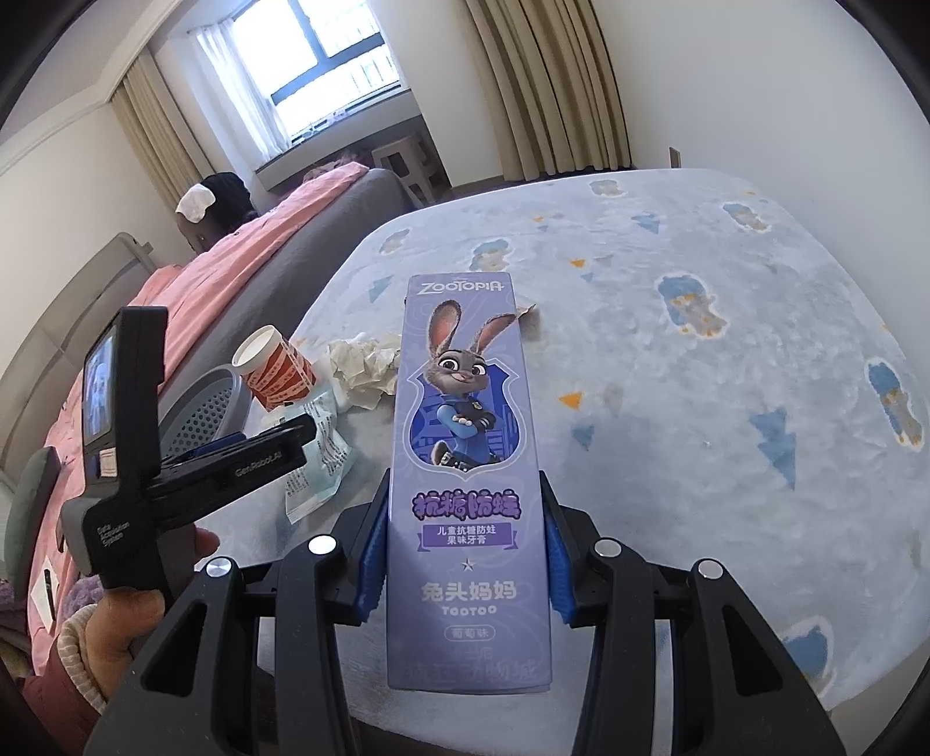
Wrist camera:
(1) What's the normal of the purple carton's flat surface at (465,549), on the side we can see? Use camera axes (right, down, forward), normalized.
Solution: [-0.04, -0.58, -0.82]
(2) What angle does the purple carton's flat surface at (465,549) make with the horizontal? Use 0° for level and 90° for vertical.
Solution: 18 degrees.
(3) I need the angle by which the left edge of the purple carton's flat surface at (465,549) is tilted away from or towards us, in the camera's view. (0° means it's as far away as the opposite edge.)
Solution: 2 degrees away.
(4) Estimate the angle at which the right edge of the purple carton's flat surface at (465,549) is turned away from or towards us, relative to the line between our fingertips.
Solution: 2 degrees towards.
